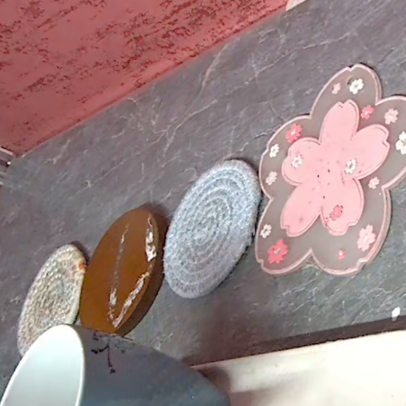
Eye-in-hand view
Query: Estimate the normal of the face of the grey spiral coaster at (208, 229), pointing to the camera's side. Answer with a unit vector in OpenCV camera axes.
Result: x=-0.77, y=-0.37, z=-0.52
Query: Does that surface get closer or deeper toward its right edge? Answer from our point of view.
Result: Closer
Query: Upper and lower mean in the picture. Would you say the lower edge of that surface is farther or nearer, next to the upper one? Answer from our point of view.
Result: Nearer
